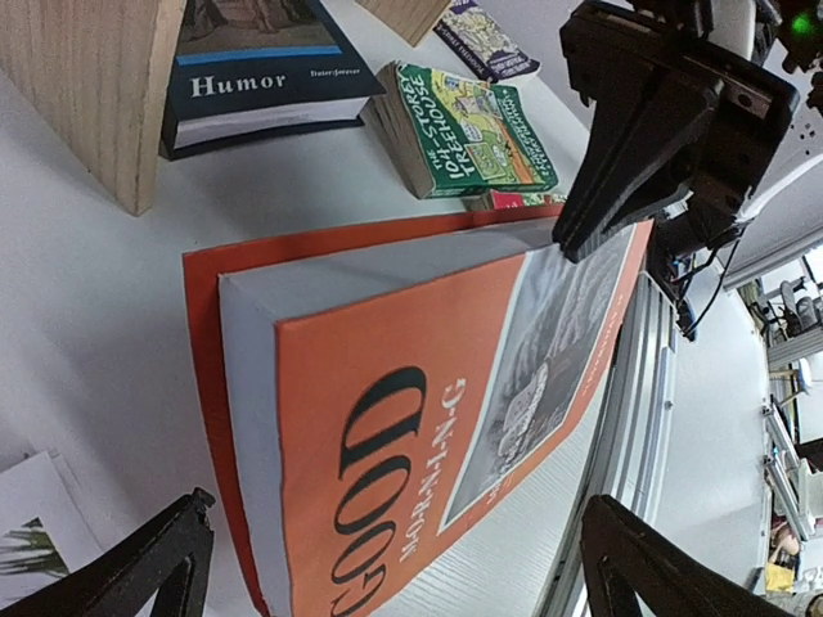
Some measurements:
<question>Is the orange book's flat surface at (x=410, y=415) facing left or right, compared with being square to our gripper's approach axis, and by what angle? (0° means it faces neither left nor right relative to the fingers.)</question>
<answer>44° right</answer>
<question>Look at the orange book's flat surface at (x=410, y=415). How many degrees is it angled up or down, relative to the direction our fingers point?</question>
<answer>7° down</answer>
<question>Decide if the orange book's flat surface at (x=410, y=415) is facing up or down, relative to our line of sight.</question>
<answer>down</answer>
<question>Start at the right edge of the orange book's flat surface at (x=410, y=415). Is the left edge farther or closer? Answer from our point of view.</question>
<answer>closer</answer>
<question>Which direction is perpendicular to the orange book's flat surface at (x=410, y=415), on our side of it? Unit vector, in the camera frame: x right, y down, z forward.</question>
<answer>(0.71, 0.39, -0.59)</answer>
